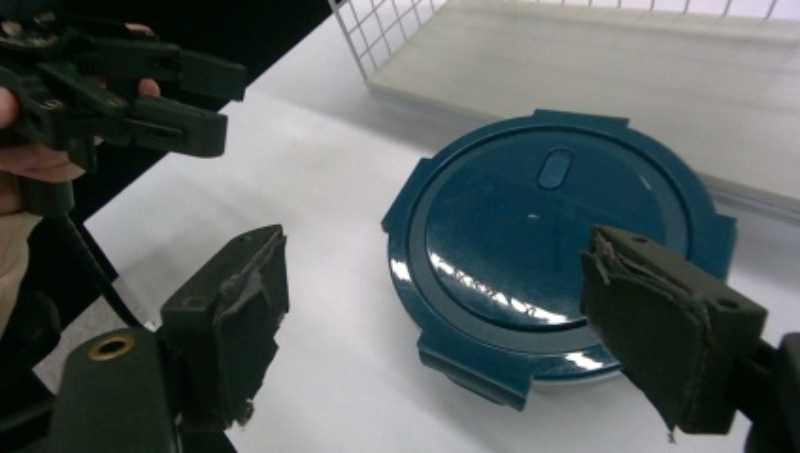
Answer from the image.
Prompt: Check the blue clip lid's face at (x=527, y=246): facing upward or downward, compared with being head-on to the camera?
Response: upward

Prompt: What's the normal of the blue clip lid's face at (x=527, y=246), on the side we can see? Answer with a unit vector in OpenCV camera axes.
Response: [-0.32, -0.53, -0.78]

